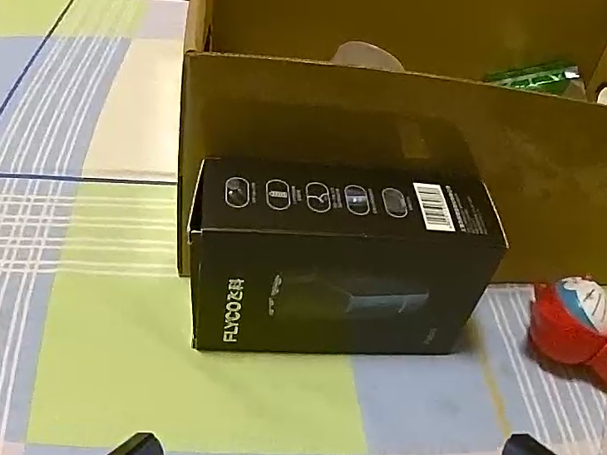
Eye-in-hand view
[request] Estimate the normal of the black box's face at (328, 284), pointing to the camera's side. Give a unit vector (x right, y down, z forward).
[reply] (0.09, 0.67, -0.74)
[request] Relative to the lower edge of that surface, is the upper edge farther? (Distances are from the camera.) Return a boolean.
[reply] false
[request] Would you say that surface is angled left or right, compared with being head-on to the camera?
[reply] right
